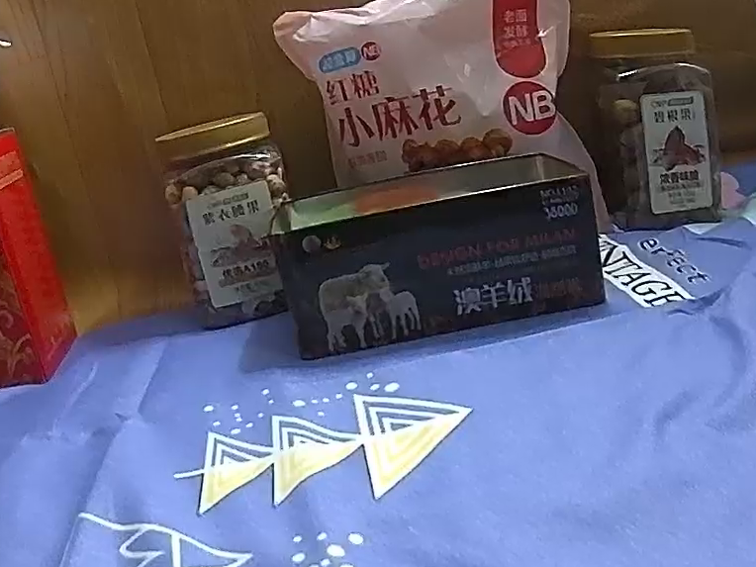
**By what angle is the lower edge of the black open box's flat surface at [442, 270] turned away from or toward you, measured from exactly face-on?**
15 degrees away from me

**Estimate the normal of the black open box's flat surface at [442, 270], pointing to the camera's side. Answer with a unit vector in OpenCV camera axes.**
[0.07, 0.27, -0.96]

